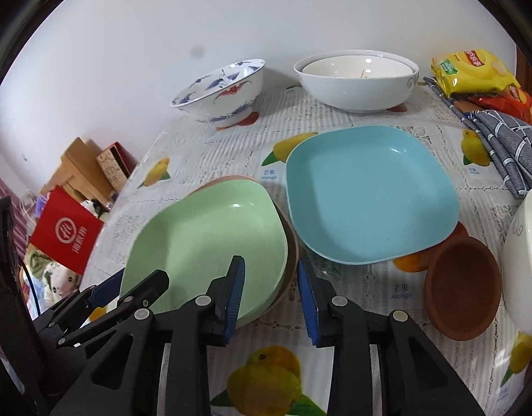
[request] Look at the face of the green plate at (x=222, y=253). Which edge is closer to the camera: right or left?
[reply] The right edge
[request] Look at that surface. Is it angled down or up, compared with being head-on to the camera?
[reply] Up
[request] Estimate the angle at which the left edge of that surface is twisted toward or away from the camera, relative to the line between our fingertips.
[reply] 18 degrees away from the camera
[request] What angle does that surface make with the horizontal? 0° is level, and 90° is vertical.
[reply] 2 degrees
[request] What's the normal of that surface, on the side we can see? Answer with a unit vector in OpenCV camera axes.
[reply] [-0.33, -0.56, -0.76]
